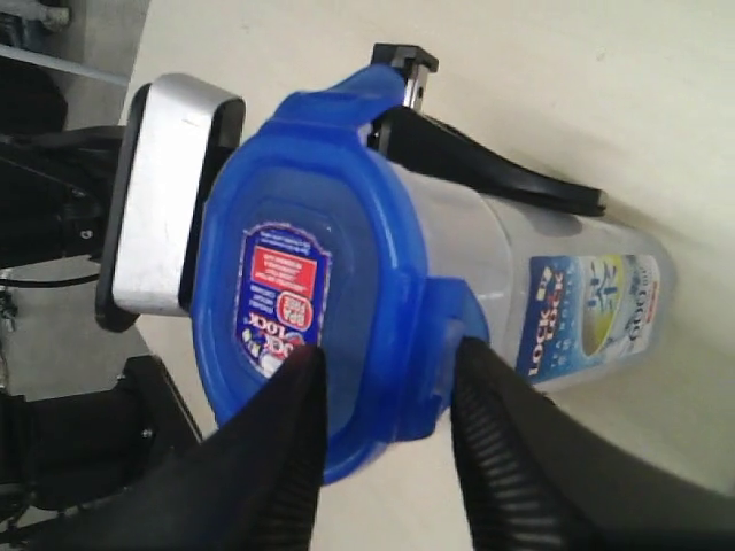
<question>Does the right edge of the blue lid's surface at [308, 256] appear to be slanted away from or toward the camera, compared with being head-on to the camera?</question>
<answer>toward</answer>
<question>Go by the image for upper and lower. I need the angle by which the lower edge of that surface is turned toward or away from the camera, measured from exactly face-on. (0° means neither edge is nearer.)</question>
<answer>1° away</answer>
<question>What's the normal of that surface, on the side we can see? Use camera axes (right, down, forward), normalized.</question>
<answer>[-0.65, 0.04, -0.76]</answer>
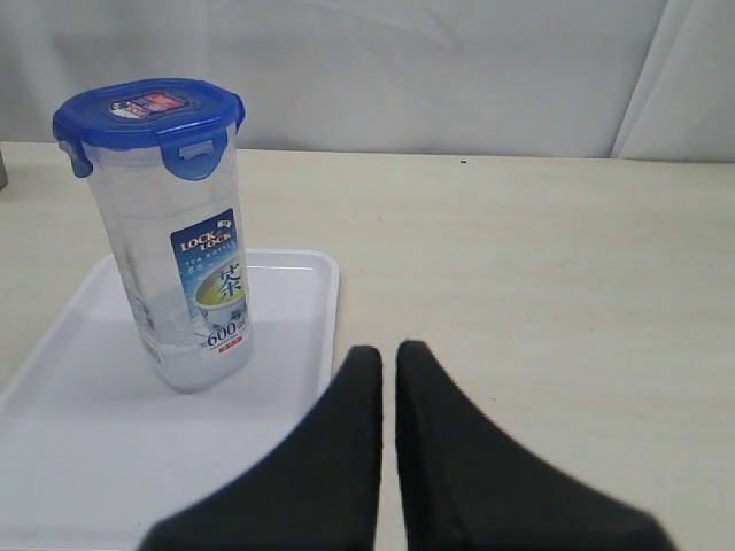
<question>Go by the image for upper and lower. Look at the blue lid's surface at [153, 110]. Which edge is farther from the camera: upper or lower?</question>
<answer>upper</answer>
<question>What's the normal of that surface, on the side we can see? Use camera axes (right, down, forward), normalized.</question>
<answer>[0.03, -0.81, -0.59]</answer>
